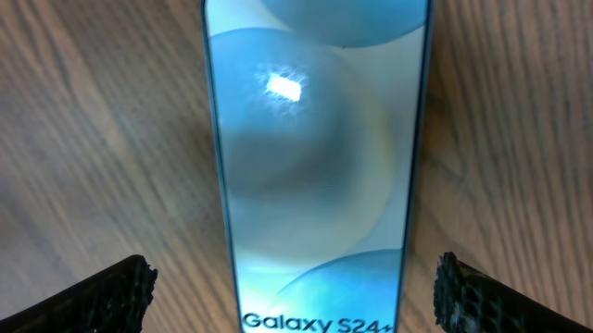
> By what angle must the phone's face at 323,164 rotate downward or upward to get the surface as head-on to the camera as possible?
turn it 19 degrees up
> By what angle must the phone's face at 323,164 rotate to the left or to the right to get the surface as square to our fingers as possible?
turn it 5 degrees right
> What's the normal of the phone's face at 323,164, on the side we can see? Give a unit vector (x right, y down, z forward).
x=-0.10, y=0.33, z=-0.94
